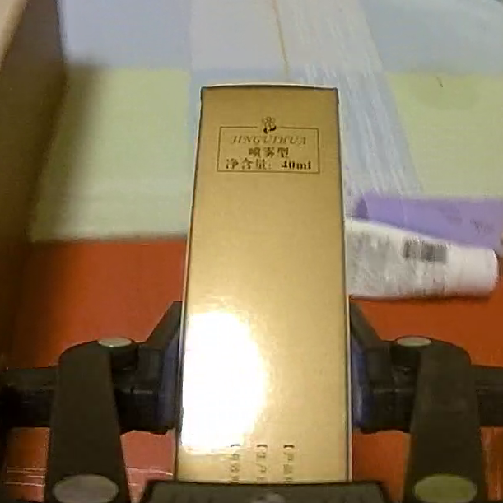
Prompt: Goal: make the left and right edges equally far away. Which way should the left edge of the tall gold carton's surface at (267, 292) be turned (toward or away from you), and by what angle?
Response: 0 degrees

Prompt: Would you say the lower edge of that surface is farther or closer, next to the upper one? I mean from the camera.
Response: closer

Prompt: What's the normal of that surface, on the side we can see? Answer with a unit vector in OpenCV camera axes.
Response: (-0.03, -0.36, -0.93)

